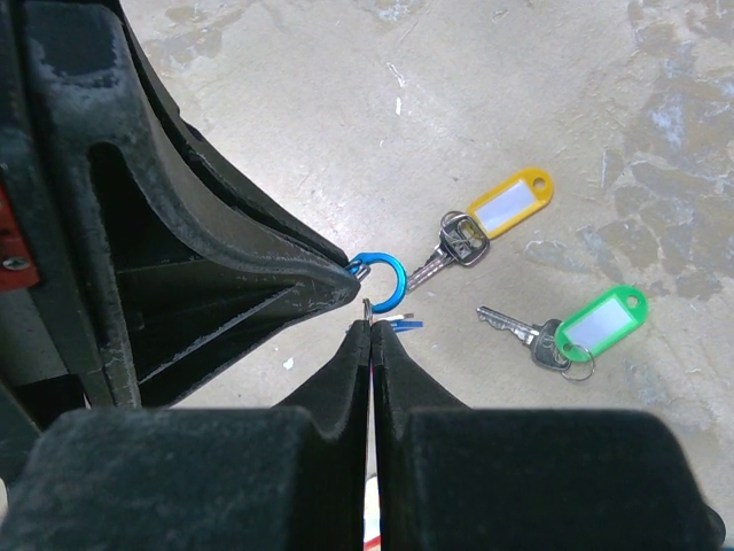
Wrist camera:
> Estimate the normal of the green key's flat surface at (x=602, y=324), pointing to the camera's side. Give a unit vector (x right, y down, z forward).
x=-0.17, y=-0.12, z=-0.98
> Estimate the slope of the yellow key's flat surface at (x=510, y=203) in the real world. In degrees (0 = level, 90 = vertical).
5°
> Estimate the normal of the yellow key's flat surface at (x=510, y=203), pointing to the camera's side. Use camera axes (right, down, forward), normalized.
x=-0.17, y=-0.02, z=-0.99
